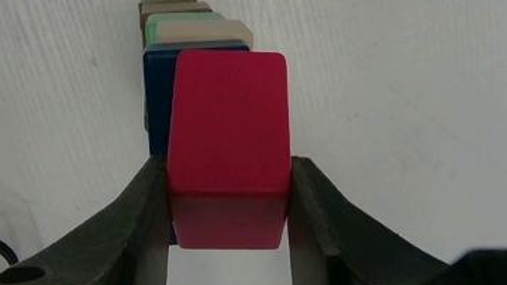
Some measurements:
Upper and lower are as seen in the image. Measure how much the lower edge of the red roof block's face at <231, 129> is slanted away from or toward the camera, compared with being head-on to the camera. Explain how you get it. Normal (right, down, forward): x=0.08, y=-0.39, z=-0.92
Result: 25° toward the camera
